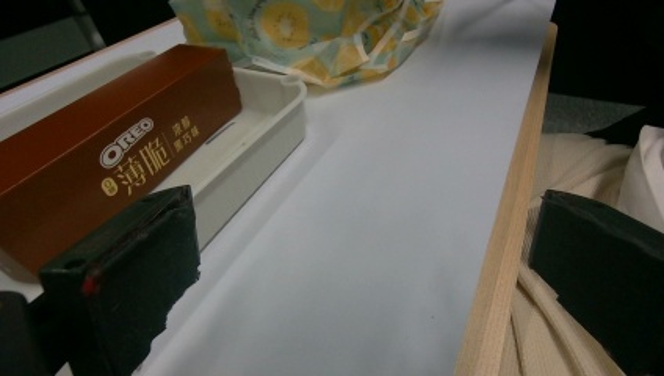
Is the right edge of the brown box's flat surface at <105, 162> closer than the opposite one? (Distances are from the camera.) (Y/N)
N
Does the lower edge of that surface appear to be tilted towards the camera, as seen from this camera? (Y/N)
N
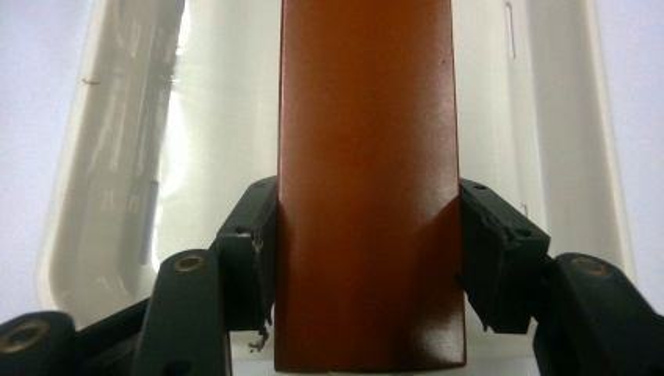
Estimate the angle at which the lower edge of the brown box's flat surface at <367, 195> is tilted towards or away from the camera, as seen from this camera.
Towards the camera by 6°.
